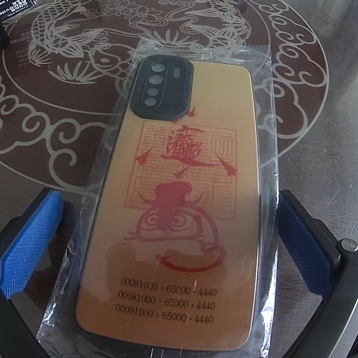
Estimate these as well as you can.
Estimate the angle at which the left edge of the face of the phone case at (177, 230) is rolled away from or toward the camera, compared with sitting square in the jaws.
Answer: 1° away from the camera
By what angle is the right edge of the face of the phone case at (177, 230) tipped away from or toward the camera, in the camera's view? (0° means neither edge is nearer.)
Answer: 2° away from the camera
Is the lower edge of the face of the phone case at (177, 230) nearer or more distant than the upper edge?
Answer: nearer
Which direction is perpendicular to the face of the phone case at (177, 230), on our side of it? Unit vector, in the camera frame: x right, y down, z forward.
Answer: (0.04, -0.45, -0.89)
